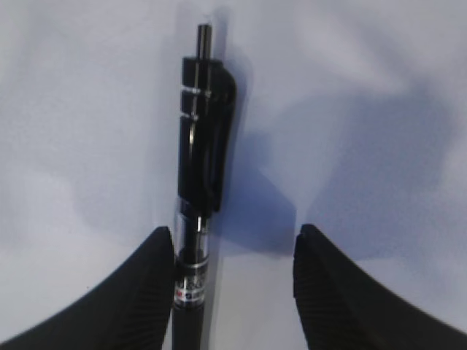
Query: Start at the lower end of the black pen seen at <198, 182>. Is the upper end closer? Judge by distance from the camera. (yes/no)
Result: yes
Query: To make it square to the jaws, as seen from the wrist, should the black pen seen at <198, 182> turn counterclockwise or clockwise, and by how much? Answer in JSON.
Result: {"turn": "CCW", "degrees": 6}
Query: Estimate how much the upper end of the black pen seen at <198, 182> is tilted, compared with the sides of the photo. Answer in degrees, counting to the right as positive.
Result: 5
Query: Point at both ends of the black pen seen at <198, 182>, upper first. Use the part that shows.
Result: <212, 25> and <183, 349>
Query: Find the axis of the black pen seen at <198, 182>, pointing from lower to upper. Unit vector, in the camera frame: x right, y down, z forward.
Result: x=0.11, y=-0.92, z=-0.37
